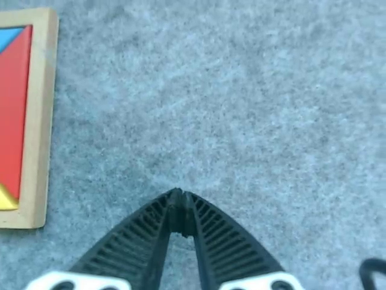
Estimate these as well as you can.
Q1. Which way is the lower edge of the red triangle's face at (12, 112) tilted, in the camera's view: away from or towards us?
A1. towards us

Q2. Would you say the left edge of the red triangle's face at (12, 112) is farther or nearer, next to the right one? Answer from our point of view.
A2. farther

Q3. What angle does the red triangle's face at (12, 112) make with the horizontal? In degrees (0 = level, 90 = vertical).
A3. 3°

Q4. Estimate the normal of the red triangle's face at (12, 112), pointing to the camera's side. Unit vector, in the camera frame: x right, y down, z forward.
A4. (-0.09, -0.14, -0.99)

